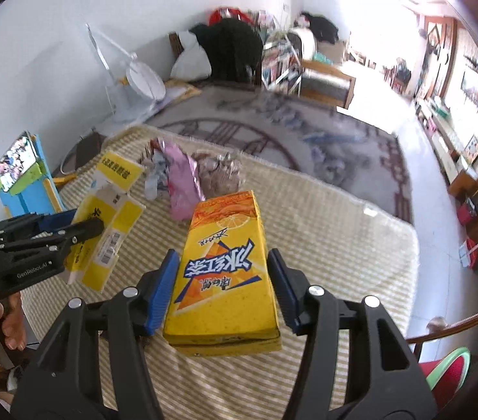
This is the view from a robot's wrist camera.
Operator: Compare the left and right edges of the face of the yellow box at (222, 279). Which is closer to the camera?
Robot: The right edge.
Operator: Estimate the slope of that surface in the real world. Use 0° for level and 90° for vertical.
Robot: 25 degrees.
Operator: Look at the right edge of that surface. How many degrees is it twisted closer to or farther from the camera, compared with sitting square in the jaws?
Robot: Closer to the camera by 15 degrees.
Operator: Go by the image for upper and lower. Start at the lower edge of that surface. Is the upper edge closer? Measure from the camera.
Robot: Nope.
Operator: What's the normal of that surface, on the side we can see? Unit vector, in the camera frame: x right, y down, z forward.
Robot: x=-0.21, y=-0.81, z=-0.55
